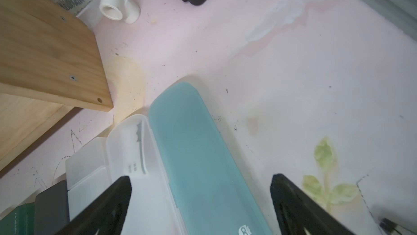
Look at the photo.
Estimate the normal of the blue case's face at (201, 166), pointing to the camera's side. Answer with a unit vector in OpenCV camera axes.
(-0.28, -0.12, -0.95)
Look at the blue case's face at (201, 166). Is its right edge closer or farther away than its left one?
closer
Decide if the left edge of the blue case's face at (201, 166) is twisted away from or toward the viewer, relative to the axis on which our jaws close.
away from the viewer
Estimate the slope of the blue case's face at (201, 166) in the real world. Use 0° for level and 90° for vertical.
1 degree
